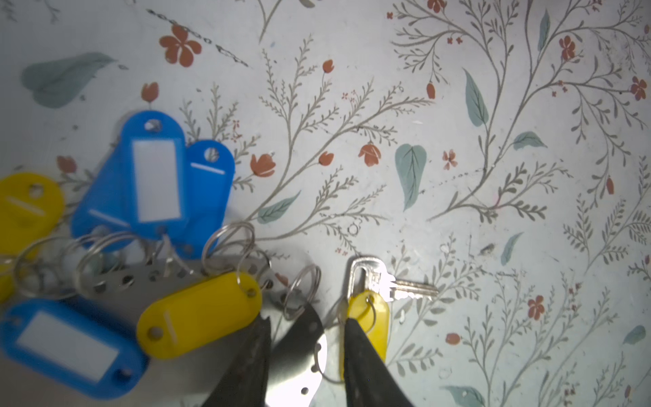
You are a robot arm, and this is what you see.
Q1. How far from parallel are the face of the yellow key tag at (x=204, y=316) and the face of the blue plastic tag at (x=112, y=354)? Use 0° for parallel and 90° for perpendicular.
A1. 6 deg

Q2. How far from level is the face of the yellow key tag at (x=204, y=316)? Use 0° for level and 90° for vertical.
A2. 0 deg

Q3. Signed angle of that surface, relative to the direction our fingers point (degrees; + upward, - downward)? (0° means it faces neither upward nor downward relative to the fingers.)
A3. 29

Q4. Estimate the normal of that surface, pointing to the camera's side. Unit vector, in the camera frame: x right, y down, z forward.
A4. x=0.29, y=-0.03, z=-0.96

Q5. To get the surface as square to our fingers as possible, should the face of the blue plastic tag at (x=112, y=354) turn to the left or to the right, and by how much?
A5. turn it 9 deg left

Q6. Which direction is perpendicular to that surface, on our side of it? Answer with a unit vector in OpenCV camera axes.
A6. x=0.24, y=0.05, z=-0.97

